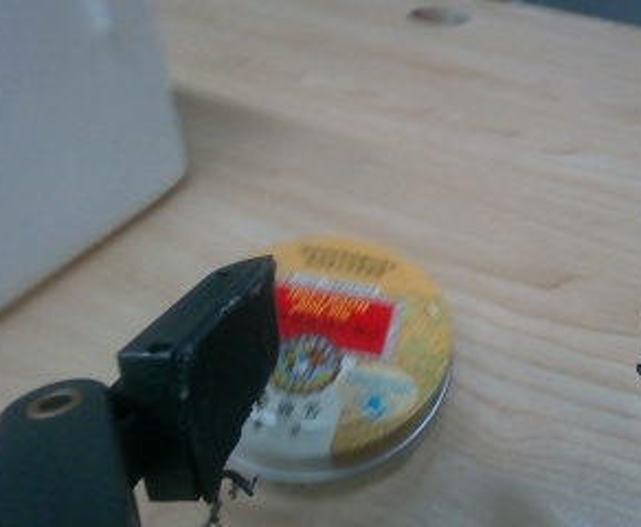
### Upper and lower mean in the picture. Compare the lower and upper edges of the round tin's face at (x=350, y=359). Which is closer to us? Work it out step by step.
Normal (right, down, forward): x=-0.06, y=-0.72, z=-0.69
Result: Lower

